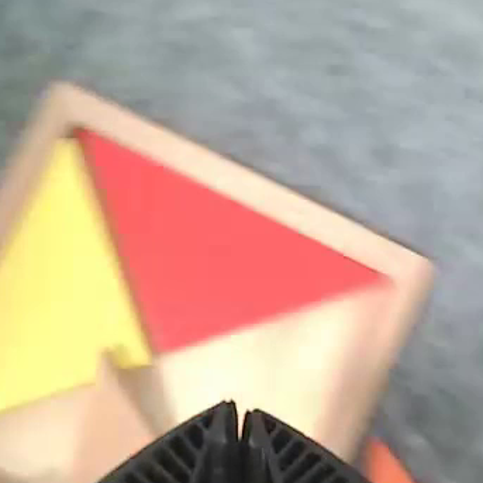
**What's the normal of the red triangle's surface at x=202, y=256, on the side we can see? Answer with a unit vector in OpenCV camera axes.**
[-0.03, -0.29, -0.96]

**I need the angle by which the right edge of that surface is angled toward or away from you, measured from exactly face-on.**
toward me by 6°

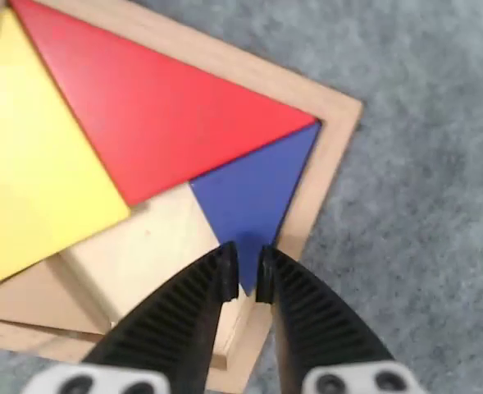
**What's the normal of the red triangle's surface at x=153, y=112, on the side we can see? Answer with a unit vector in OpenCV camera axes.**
[0.10, 0.27, -0.96]

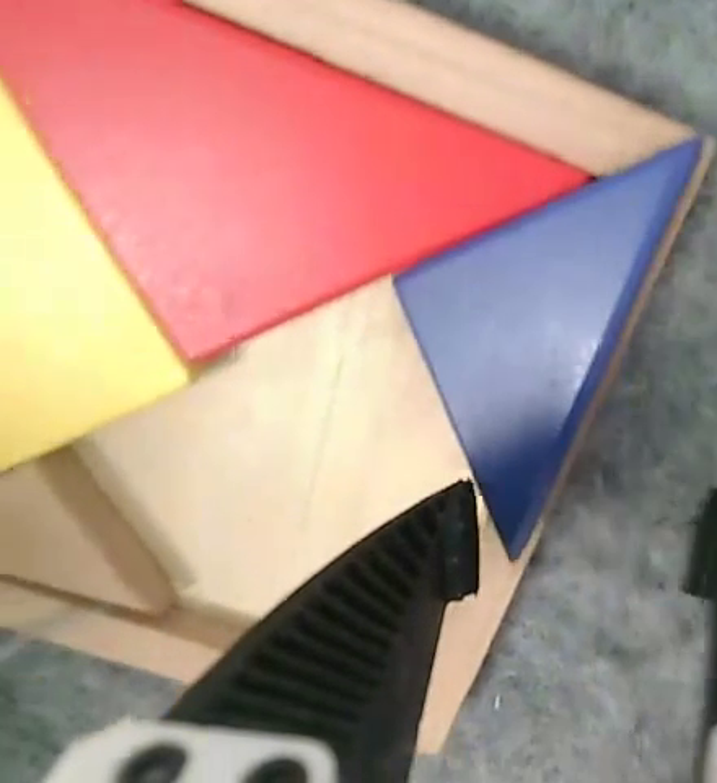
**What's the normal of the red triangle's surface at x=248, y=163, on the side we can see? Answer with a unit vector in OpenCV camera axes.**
[-0.20, 0.36, -0.91]

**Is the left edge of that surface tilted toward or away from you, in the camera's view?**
away from me

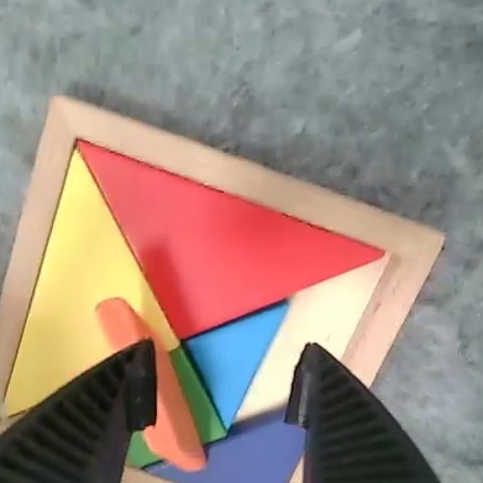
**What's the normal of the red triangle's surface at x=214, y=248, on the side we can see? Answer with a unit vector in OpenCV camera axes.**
[0.00, 0.23, -0.97]

